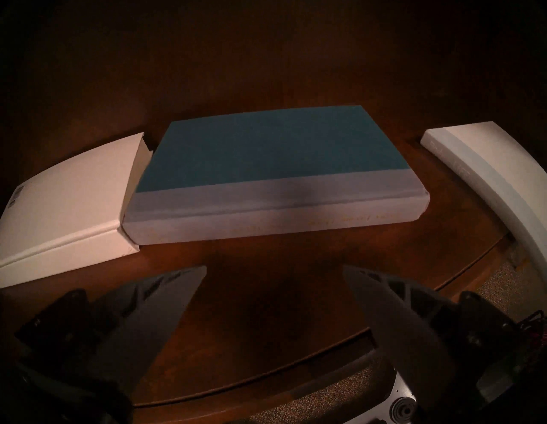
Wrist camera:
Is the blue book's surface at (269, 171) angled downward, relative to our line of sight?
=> No
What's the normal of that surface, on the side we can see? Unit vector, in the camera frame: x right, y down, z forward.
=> [-0.05, -0.63, -0.78]
